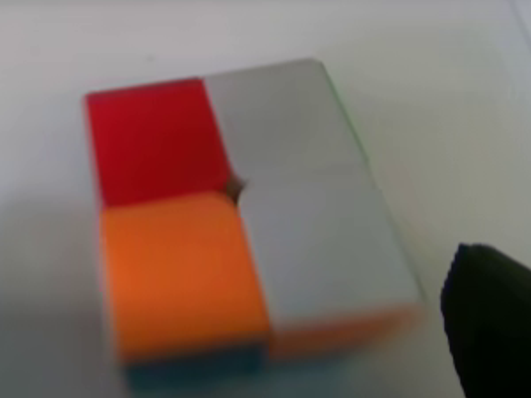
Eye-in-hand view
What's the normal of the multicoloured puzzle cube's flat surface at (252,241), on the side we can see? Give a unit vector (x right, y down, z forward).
(0.20, -0.42, -0.88)
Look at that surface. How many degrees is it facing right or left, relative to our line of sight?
Right by 11°.
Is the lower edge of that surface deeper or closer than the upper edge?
Closer.
